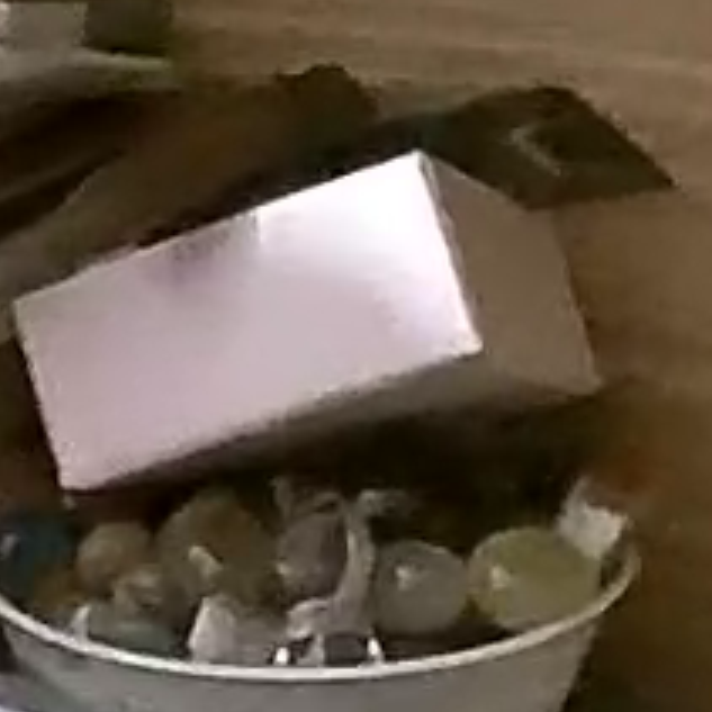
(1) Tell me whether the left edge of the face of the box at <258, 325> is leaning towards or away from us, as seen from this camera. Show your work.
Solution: Normal (right, down, forward): x=-0.35, y=0.01, z=-0.94
Result: Away.
